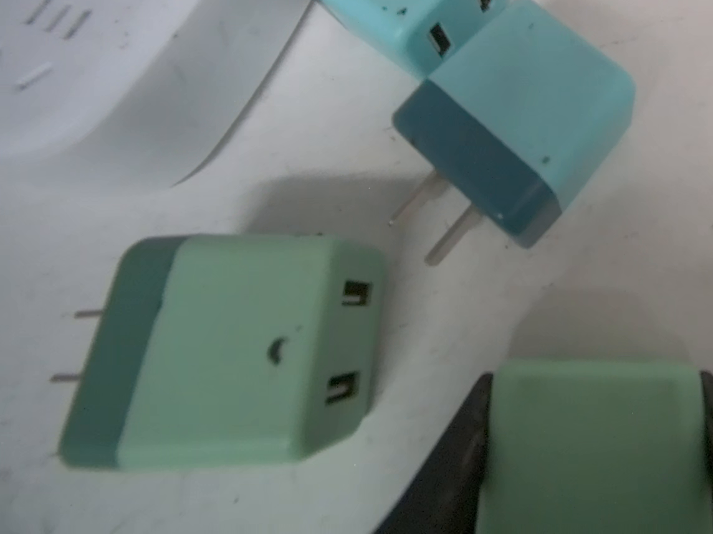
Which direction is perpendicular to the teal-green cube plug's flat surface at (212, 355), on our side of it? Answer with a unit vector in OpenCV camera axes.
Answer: [-0.45, -0.11, -0.88]
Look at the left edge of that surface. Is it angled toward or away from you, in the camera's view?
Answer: away
